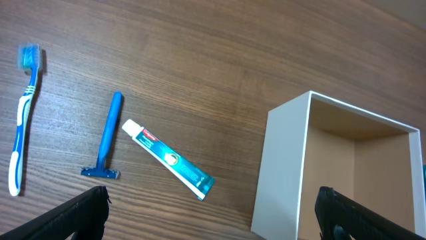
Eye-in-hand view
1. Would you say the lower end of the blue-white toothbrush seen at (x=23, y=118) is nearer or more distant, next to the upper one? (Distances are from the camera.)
nearer
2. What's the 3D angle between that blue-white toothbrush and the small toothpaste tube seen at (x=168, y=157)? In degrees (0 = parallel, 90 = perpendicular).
53°
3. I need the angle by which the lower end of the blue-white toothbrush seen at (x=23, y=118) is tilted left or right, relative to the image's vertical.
10° left
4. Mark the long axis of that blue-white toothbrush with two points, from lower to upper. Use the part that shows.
(x=9, y=195) and (x=36, y=44)
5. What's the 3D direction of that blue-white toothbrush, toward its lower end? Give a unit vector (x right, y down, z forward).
x=0.03, y=0.98, z=-0.22
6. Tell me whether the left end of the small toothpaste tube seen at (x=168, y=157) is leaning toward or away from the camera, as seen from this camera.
toward the camera
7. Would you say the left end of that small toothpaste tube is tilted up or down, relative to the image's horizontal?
up
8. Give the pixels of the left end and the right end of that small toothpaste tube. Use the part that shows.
(x=124, y=123) and (x=210, y=190)
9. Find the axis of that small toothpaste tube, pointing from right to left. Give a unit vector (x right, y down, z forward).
x=-0.74, y=-0.64, z=-0.19
